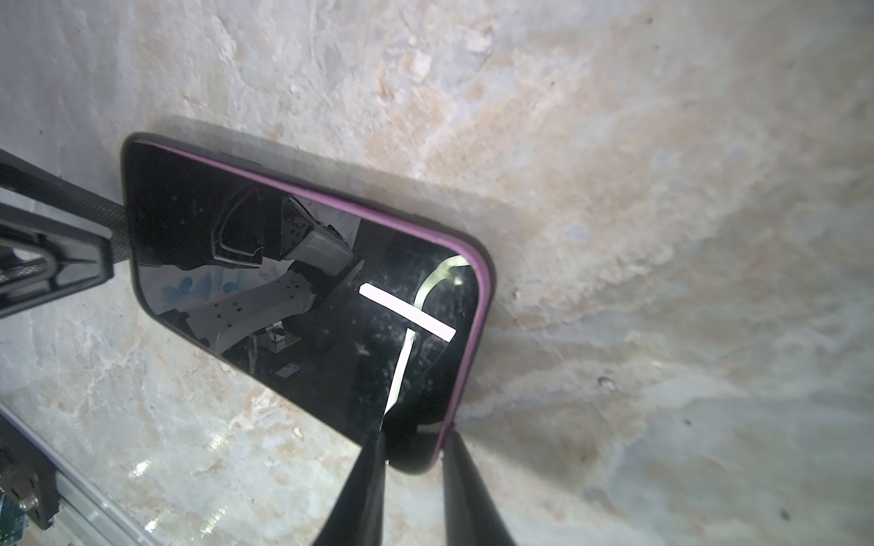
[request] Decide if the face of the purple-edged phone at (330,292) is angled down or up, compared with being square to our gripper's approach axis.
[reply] Up.
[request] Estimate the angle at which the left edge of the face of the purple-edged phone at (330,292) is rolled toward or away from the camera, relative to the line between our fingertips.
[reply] 20° away from the camera.
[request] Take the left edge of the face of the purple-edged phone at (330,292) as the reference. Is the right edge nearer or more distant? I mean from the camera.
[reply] Nearer.
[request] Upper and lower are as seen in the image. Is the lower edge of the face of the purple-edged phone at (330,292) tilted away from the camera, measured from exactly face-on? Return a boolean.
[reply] True
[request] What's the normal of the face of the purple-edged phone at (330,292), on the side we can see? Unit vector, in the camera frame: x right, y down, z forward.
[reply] [-0.27, 0.23, -0.93]
